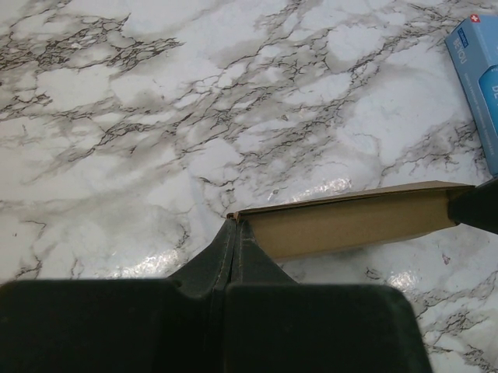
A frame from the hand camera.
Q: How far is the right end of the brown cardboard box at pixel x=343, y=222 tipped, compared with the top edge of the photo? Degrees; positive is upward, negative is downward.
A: 9
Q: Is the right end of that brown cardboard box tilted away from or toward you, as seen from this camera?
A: Away
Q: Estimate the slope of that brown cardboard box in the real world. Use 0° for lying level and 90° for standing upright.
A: 1°
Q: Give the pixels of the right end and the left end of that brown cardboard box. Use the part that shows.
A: x=477, y=200 and x=231, y=240
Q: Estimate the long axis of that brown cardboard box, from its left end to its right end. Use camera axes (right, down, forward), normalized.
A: (0.97, -0.13, 0.19)
